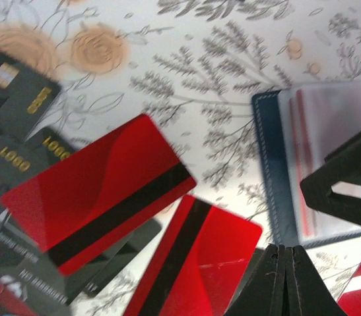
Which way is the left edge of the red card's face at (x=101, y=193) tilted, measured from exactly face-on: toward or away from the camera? away
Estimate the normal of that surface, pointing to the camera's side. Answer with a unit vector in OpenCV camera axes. x=-0.08, y=-0.05, z=-1.00
